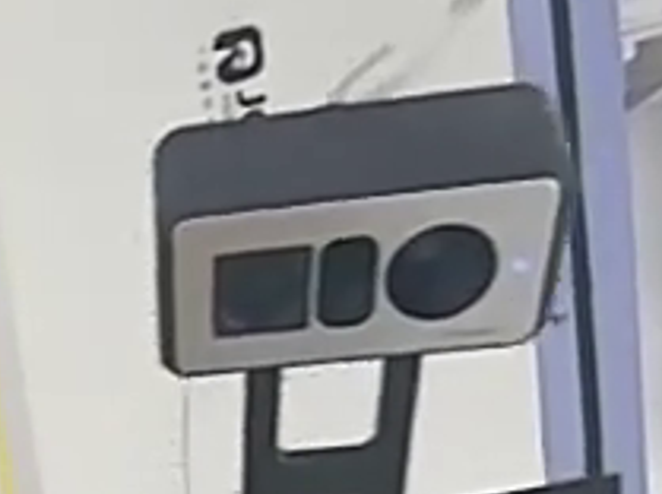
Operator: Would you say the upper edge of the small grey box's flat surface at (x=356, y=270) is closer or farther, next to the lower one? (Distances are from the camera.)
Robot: Closer
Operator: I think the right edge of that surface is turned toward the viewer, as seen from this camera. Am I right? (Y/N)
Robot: N
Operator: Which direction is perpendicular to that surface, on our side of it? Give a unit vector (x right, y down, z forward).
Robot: x=0.11, y=0.50, z=-0.86
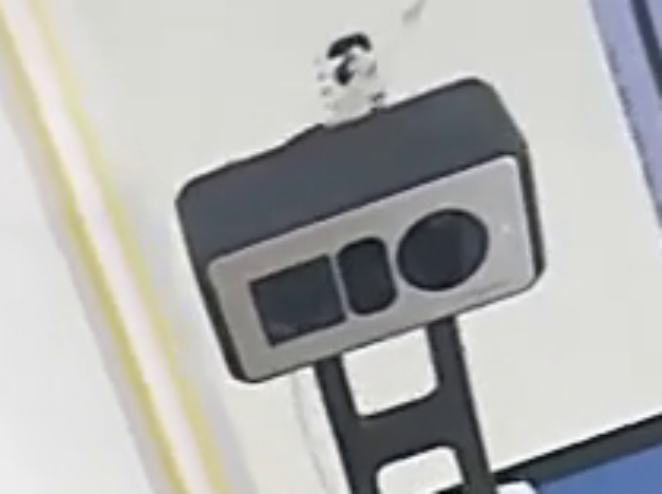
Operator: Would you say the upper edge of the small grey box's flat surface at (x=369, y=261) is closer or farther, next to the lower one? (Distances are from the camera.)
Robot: Closer
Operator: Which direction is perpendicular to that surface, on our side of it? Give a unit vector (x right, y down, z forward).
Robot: x=0.17, y=0.46, z=-0.87
